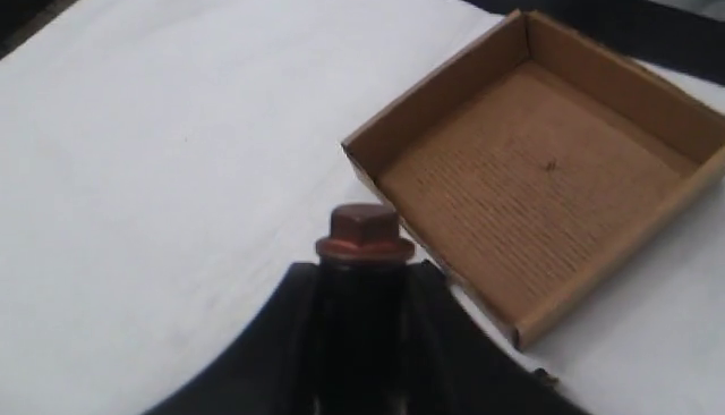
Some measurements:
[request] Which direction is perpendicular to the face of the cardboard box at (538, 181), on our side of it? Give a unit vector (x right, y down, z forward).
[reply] x=-0.25, y=-0.48, z=-0.84
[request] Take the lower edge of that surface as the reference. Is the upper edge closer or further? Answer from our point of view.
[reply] Further.
